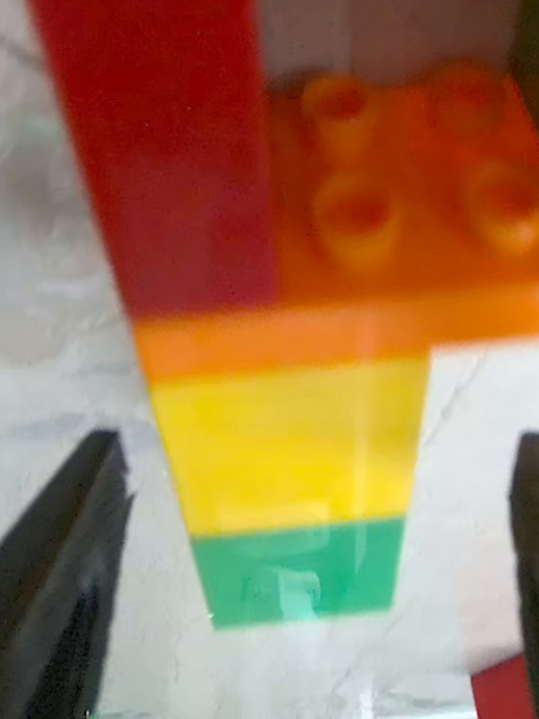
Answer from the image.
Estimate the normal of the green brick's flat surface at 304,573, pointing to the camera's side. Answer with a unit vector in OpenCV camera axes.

(0.04, 0.86, -0.51)

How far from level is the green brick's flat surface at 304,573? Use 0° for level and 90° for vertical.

0°

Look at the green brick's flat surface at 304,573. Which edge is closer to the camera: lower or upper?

the upper edge

